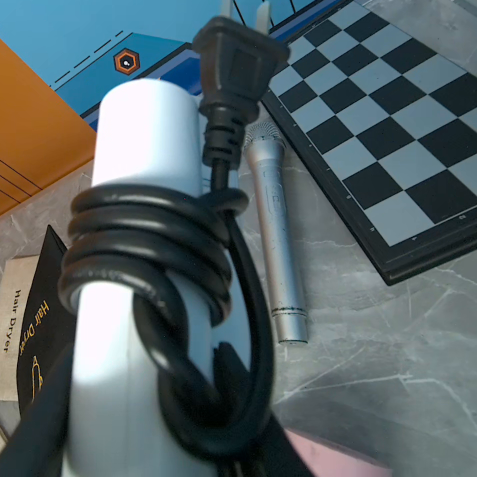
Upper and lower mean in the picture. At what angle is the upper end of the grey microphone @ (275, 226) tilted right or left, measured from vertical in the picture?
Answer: 7° left
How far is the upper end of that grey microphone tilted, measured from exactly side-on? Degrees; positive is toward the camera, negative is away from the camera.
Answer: -25
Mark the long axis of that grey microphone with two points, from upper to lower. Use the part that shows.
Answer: (263, 120) and (288, 343)
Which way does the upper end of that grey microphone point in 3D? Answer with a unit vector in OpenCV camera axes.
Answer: [-0.03, -0.93, 0.36]
